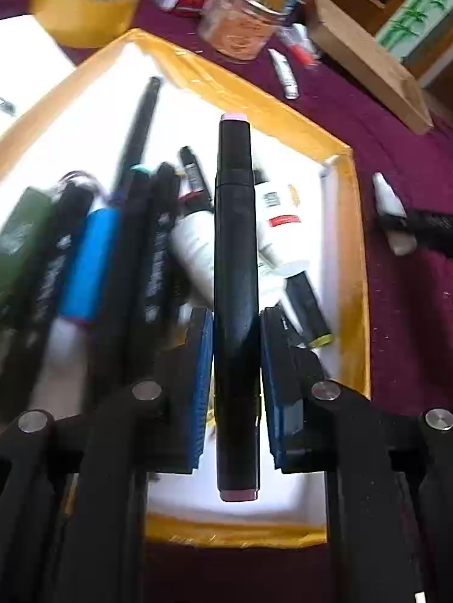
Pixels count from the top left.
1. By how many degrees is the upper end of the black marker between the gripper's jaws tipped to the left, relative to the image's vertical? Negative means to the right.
1
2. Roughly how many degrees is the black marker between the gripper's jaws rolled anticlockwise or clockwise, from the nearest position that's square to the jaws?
Anticlockwise by 1°.
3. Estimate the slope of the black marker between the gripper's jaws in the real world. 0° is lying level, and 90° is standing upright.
11°.
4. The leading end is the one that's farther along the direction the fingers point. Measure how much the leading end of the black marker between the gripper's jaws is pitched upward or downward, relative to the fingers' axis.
Up by 50°.
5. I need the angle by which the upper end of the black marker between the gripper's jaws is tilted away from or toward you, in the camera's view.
Away by 15°.
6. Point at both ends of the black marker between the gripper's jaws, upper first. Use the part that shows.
(233,117) and (240,501)
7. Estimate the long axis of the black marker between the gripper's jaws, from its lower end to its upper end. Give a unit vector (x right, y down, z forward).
[-0.01, -0.98, 0.21]
